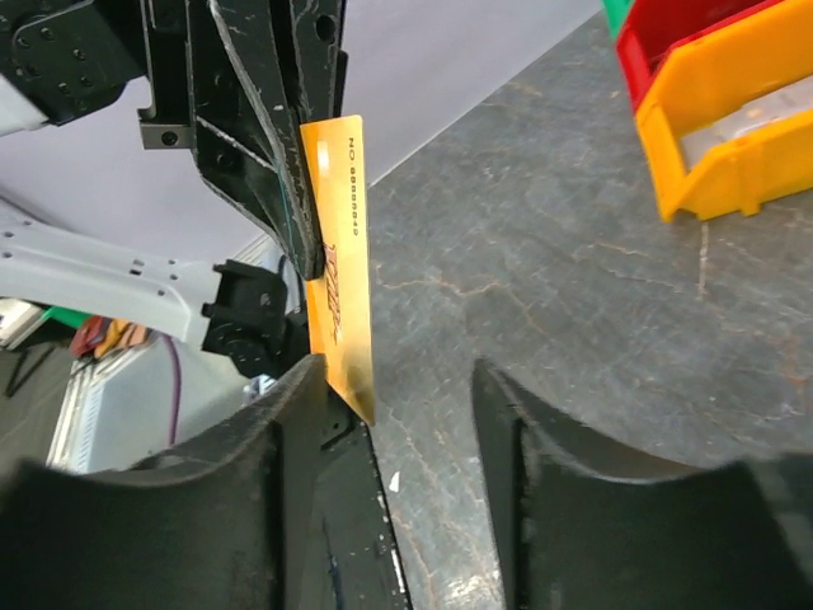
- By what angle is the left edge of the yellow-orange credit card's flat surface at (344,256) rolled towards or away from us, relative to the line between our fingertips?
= Away by 60°.
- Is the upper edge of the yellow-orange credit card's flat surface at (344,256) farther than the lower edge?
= No.
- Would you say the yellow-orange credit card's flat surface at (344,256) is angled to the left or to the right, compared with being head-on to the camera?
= Left.
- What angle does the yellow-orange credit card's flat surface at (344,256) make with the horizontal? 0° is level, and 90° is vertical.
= 44°.
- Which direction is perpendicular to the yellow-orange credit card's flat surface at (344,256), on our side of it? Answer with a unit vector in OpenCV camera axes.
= x=-0.86, y=0.15, z=-0.48
